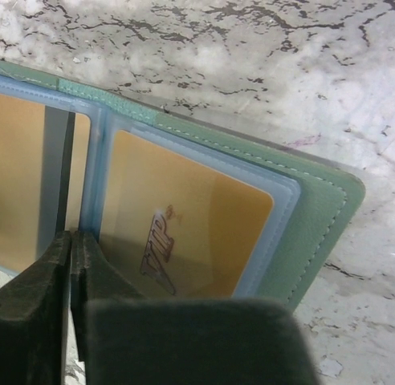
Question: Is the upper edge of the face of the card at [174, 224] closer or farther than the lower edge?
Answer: closer

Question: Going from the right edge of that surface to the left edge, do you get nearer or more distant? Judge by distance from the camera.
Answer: more distant

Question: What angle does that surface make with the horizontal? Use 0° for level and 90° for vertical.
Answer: 1°

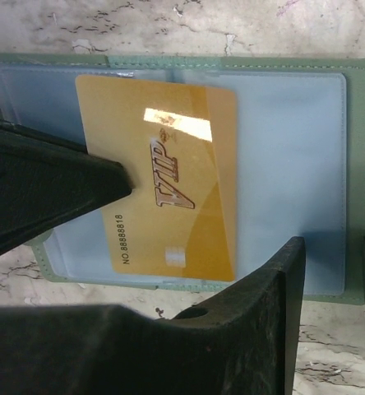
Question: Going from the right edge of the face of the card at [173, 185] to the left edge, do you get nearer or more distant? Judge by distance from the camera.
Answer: more distant

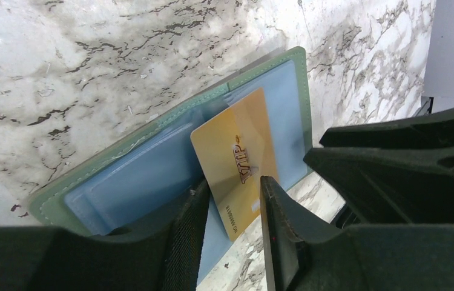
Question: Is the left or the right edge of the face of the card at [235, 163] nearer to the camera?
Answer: the left edge

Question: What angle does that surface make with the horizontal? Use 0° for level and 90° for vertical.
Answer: 2°

